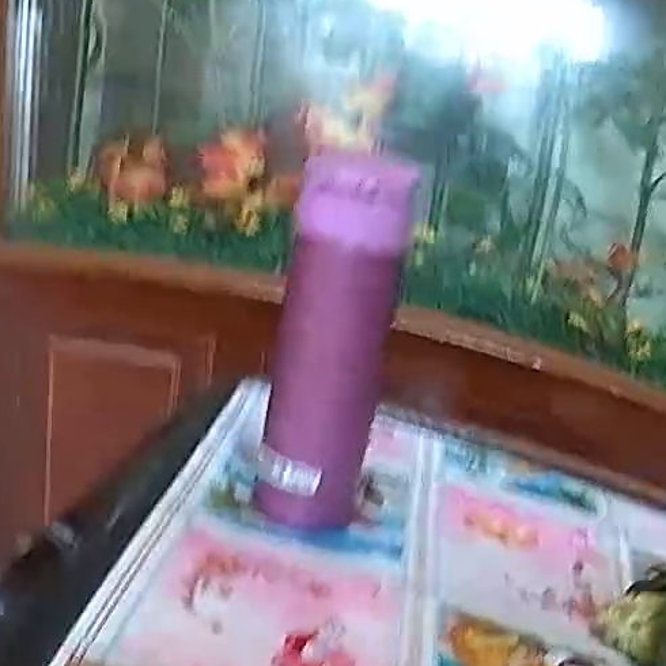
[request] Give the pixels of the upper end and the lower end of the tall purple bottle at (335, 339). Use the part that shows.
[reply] (365, 153) and (297, 527)
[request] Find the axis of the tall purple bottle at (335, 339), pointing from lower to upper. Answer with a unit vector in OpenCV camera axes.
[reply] x=0.19, y=-0.96, z=-0.22
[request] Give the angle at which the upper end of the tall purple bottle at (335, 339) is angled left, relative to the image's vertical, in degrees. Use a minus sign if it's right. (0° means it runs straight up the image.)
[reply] -10
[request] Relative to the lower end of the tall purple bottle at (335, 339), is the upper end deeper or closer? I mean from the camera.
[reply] closer
